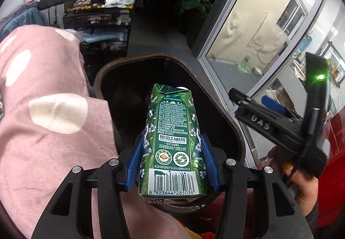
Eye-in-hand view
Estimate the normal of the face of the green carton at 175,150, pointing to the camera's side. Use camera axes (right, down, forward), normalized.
(0.16, -0.61, -0.77)
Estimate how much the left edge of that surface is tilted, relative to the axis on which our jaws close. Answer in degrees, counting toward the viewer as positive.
9
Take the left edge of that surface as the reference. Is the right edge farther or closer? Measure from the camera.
farther
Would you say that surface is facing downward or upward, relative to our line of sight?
up
